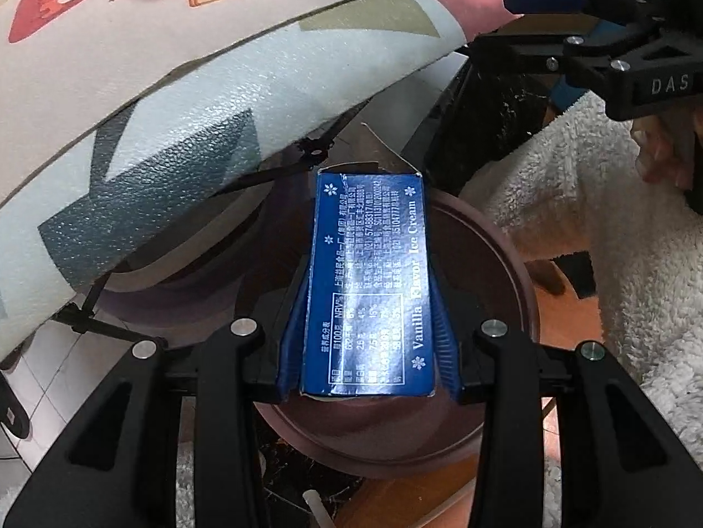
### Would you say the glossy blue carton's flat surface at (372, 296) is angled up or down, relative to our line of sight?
up

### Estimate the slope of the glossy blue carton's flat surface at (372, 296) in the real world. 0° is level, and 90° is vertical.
10 deg

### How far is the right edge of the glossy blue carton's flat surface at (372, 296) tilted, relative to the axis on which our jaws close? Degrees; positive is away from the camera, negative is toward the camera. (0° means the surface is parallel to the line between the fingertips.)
0

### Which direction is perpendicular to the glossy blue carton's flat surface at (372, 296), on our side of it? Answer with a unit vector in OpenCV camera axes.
[-0.03, -0.40, -0.91]

